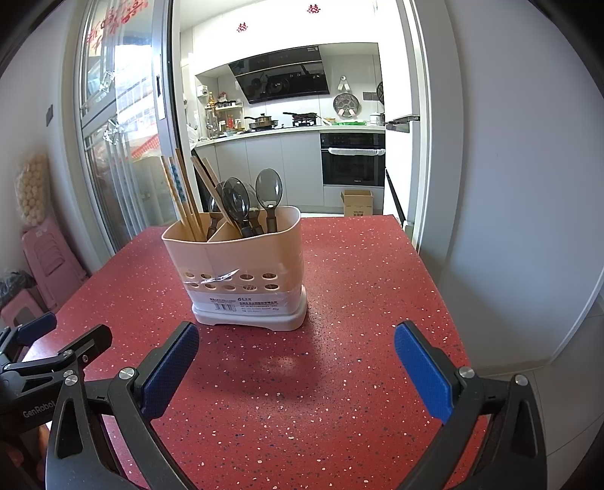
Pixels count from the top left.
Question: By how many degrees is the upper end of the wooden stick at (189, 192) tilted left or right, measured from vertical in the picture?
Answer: left by 16 degrees

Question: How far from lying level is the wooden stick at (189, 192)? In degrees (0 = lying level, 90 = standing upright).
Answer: 58 degrees

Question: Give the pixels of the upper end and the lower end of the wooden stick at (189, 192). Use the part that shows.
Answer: (178, 147) and (203, 237)

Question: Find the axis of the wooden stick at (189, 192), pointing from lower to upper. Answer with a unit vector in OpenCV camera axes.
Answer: (-0.36, -0.93, -0.01)

